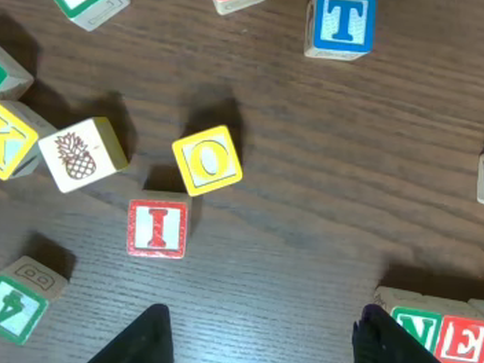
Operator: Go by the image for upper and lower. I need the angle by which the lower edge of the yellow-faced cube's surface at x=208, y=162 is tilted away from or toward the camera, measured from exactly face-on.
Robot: away by 6 deg
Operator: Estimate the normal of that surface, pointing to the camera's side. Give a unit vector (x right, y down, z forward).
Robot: x=0.03, y=0.14, z=-0.99
